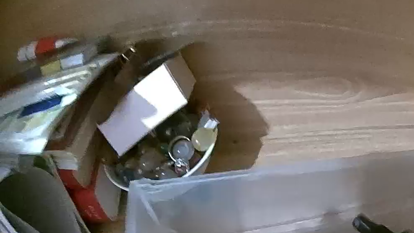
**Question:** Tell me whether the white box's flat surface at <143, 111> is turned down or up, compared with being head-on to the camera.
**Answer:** down

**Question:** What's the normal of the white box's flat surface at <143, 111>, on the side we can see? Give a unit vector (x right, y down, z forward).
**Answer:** x=0.01, y=0.37, z=-0.93

